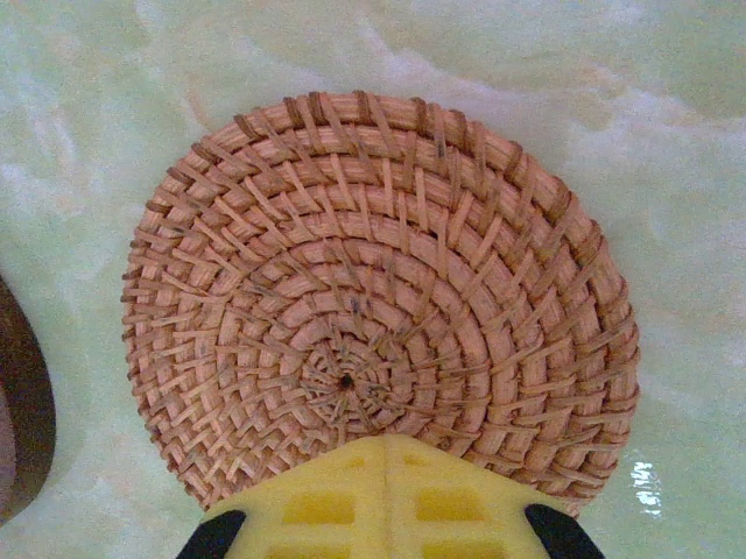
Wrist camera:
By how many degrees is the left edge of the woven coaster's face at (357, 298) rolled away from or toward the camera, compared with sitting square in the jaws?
away by 11 degrees
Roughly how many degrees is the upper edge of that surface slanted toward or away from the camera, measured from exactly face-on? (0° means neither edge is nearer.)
toward by 17 degrees
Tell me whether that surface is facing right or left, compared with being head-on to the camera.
left
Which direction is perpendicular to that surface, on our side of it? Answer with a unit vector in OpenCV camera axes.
x=-0.21, y=0.25, z=-0.94
